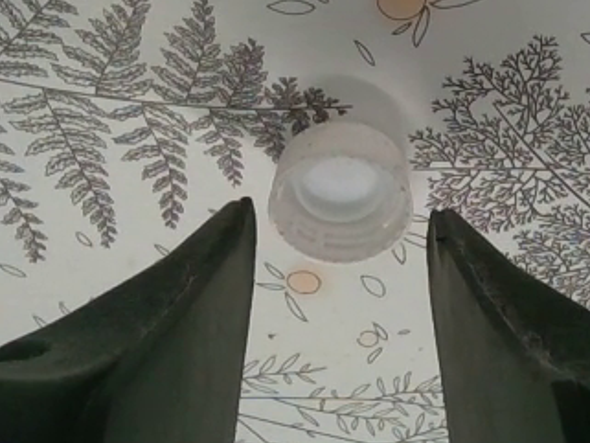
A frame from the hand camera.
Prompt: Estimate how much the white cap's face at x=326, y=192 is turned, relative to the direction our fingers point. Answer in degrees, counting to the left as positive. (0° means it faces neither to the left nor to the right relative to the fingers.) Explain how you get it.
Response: Normal (right, down, forward): x=-0.06, y=0.67, z=-0.74
Fingers: x=0.05, y=-0.84, z=0.54
Result: 0

